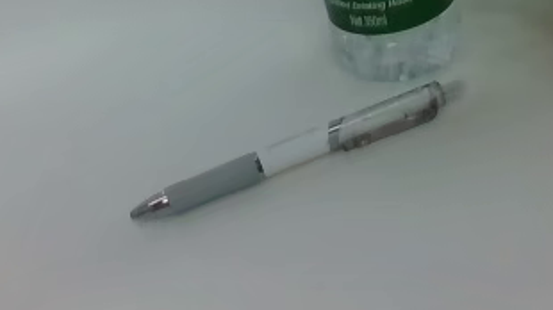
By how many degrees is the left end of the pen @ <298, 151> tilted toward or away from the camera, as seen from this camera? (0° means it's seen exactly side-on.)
Toward the camera by 7°
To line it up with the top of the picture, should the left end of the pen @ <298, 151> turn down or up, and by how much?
Turn it up by 21°
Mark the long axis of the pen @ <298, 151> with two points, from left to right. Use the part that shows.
<130, 216> and <462, 87>
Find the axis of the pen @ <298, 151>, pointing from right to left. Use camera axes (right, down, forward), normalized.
[-0.93, 0.35, -0.11]
